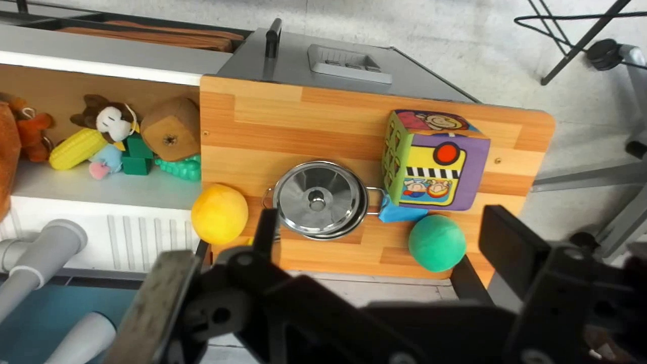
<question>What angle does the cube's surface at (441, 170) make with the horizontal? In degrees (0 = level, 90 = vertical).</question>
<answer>1°</answer>
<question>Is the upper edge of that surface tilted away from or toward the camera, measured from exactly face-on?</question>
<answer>toward</answer>
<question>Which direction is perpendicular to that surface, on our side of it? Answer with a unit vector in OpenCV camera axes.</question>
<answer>[0.04, 0.43, -0.90]</answer>
